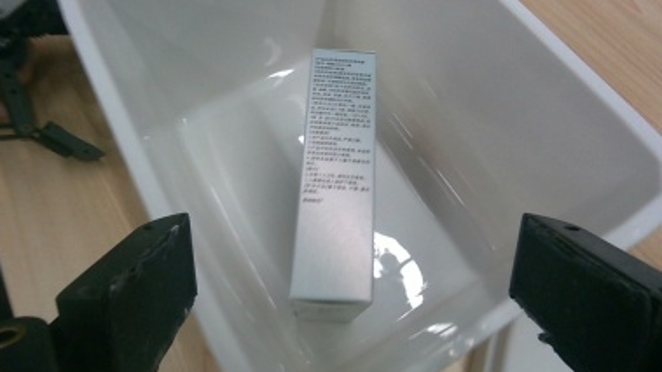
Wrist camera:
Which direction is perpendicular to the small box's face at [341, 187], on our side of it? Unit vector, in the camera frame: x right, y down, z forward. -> x=0.03, y=-0.38, z=-0.92
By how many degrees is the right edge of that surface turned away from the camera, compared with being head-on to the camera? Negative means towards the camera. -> 3
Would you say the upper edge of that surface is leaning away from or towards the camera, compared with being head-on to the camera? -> Away from the camera.
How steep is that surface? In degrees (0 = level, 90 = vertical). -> 2°.
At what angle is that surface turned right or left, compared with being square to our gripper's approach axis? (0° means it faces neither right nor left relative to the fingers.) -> Left by 1°.
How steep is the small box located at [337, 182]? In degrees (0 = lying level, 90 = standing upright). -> 2°.
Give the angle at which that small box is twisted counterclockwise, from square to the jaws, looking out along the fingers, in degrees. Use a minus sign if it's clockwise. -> -4
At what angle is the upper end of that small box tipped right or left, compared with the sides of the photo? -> Right by 3°.
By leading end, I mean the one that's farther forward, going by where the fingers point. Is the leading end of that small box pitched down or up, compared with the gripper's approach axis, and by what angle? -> Up by 53°.
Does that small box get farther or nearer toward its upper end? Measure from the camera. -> Farther.
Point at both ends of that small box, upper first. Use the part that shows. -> [344, 50] and [331, 308]
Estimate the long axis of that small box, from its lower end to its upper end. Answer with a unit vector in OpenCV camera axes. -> x=0.05, y=-0.92, z=0.39
